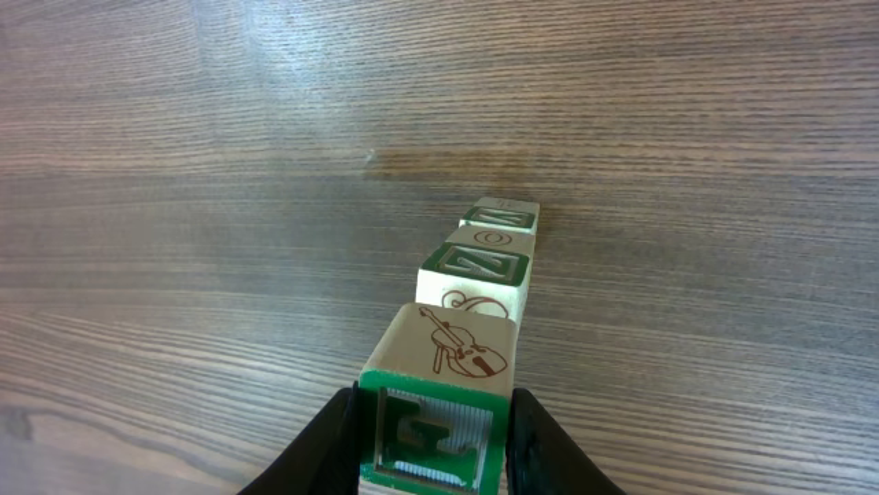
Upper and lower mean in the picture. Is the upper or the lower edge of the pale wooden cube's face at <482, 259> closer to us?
The lower edge
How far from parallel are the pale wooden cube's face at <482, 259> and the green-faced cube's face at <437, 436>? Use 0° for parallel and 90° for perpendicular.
82°
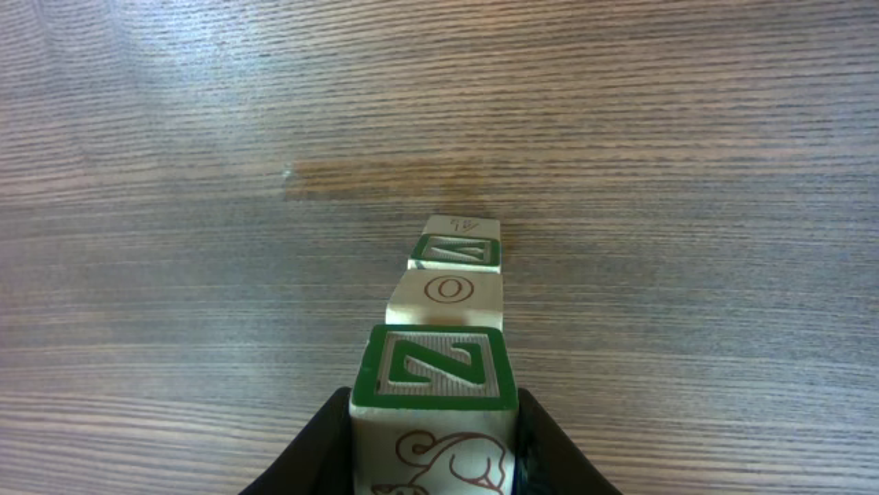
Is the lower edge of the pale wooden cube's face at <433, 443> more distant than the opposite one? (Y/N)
Y
